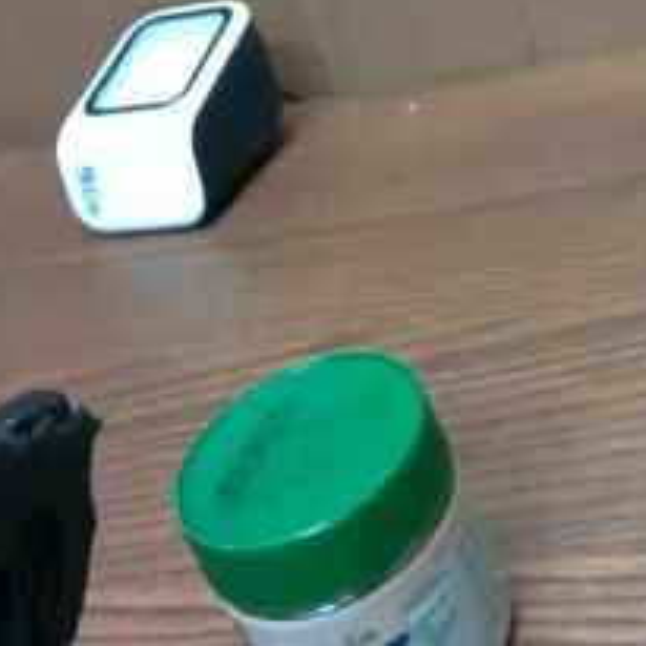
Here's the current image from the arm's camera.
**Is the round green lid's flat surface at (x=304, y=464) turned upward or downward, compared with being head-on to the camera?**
Upward

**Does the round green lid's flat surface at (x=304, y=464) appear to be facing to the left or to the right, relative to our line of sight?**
To the left

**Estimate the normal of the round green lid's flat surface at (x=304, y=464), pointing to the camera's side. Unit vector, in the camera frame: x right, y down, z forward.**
[-0.37, -0.76, -0.53]

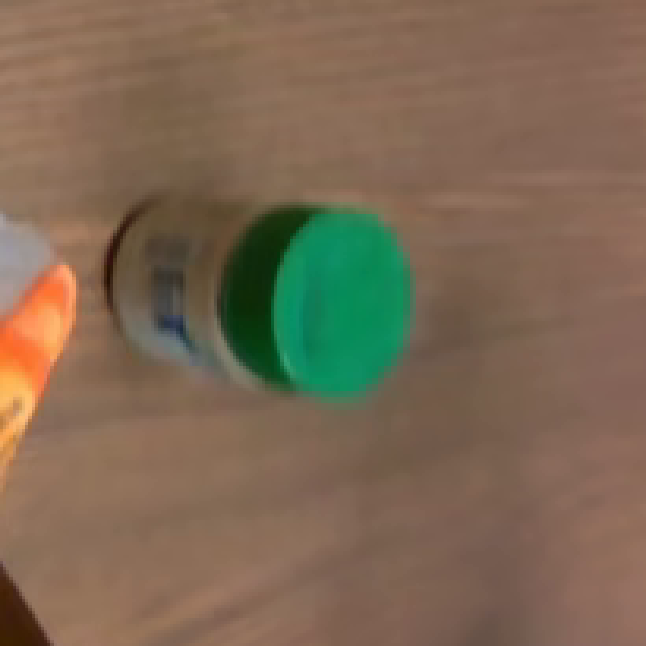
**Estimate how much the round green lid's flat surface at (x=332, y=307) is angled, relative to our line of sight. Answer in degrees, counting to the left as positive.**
-49

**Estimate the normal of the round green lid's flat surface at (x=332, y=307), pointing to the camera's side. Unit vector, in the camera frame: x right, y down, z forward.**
[0.75, 0.15, -0.65]

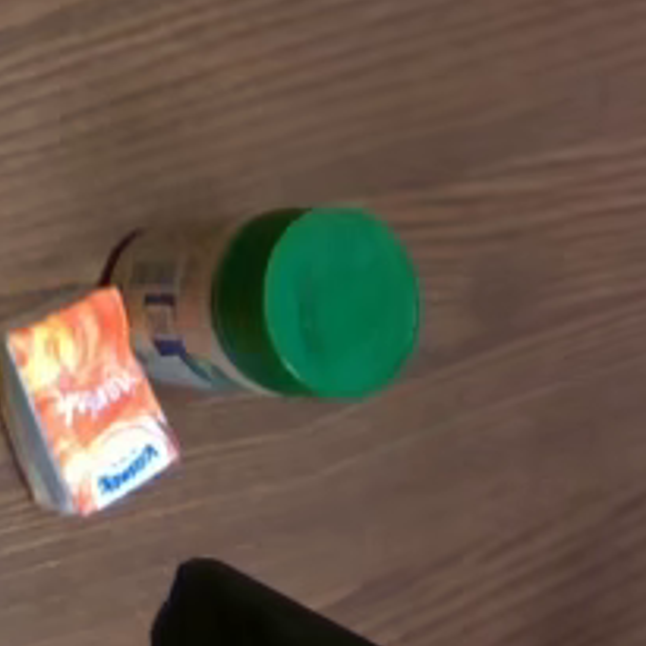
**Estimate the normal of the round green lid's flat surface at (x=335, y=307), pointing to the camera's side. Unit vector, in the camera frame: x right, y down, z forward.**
[0.72, 0.00, -0.70]

